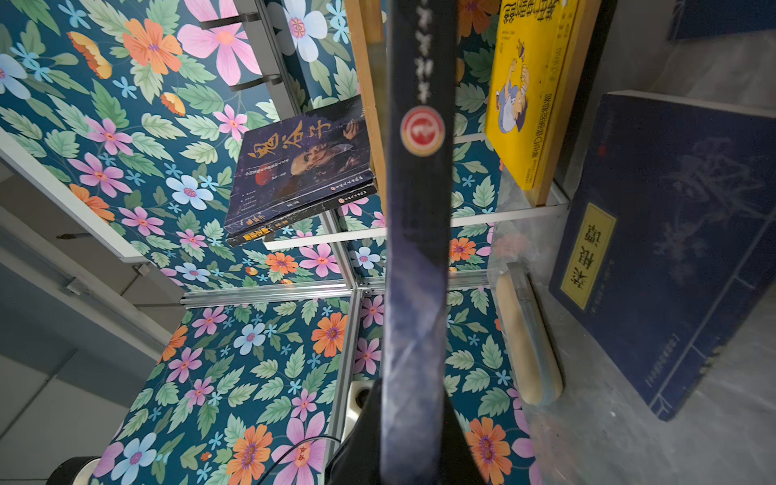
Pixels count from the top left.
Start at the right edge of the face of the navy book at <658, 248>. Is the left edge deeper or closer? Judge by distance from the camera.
Deeper
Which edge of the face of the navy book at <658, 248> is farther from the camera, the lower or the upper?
The lower edge
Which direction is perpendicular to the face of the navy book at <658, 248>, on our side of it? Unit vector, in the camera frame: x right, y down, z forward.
(-0.99, 0.12, 0.03)
